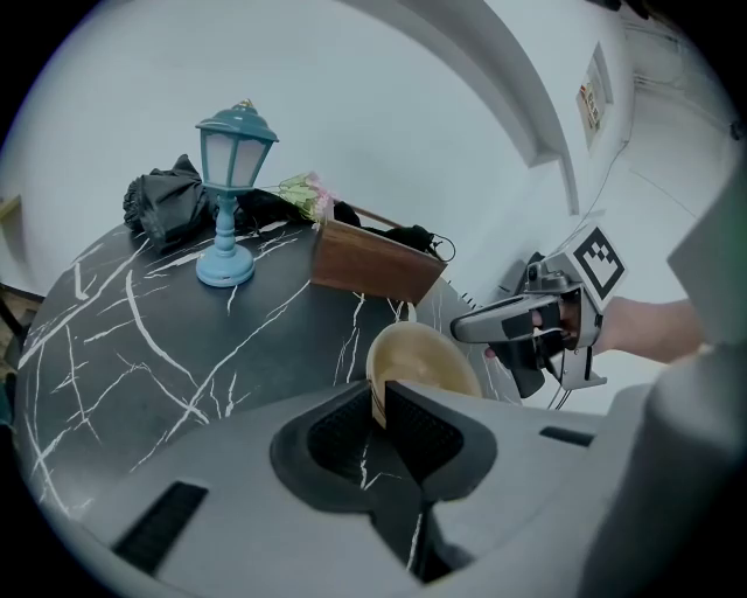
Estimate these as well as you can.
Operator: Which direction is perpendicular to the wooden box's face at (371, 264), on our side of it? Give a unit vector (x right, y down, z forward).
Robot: [0.20, 0.69, -0.69]
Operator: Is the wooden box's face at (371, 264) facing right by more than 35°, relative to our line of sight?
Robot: Nope
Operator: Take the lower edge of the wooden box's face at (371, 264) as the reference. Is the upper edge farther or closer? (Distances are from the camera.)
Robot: Closer
